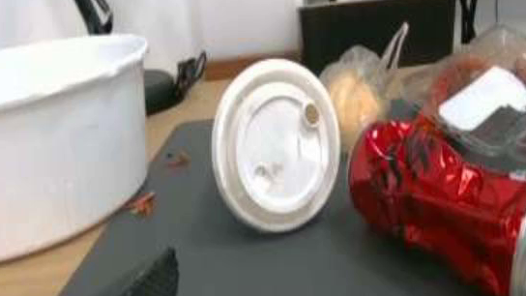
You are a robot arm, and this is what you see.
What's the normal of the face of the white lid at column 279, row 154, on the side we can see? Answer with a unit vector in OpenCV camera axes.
x=0.13, y=-0.01, z=-0.99
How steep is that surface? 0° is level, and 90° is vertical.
73 degrees
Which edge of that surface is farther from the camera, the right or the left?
right
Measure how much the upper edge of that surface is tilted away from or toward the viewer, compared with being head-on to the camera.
0 degrees
